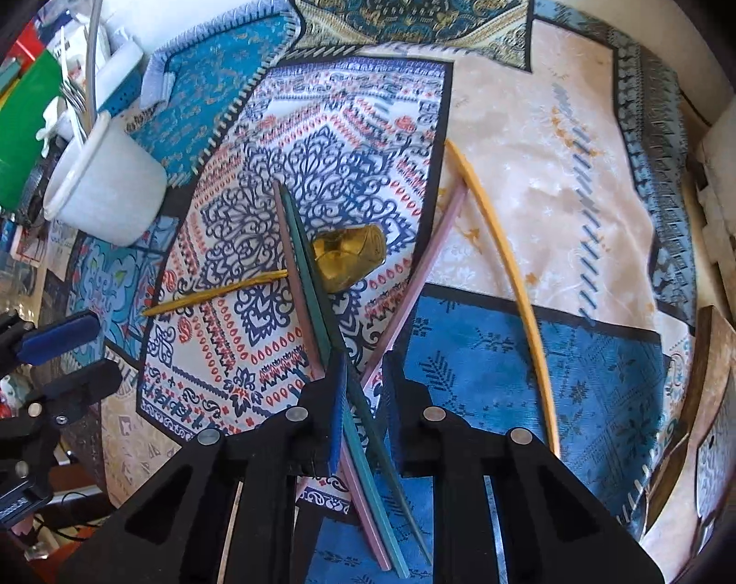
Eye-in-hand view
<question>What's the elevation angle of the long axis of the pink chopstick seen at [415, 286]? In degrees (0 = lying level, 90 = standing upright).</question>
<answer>0 deg.</answer>
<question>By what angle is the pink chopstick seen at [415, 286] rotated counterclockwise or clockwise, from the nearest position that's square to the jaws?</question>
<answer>Clockwise by 31 deg.</answer>
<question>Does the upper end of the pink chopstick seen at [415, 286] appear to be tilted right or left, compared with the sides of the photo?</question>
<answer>Right.</answer>
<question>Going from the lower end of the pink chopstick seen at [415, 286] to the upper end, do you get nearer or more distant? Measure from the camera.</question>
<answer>More distant.</answer>
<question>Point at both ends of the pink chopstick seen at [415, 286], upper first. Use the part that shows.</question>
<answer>[465, 183] and [360, 387]</answer>
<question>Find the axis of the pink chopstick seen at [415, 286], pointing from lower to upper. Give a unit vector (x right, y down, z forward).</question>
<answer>x=0.48, y=-0.87, z=0.12</answer>
